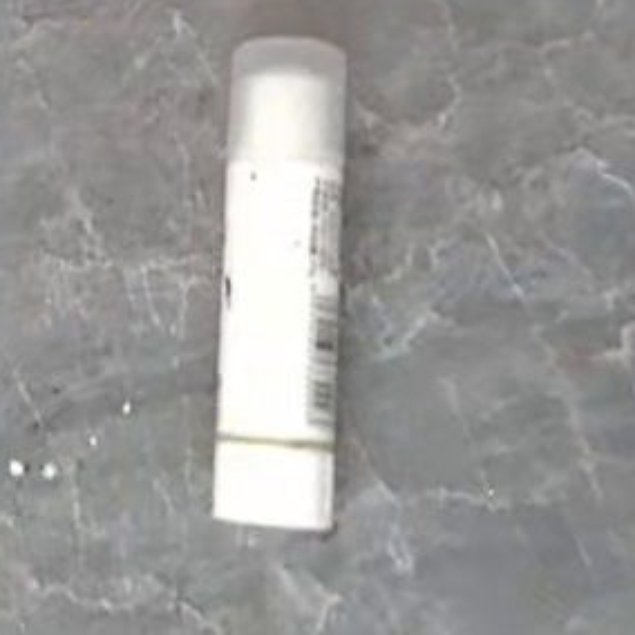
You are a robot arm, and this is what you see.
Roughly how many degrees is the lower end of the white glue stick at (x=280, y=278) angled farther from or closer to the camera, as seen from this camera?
Closer by 3°.
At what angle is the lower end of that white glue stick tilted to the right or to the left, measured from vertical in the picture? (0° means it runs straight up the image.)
Left by 2°.
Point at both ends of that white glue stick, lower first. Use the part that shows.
(x=270, y=529) and (x=289, y=36)
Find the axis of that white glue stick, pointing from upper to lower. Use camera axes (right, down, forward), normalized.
x=-0.05, y=1.00, z=-0.03
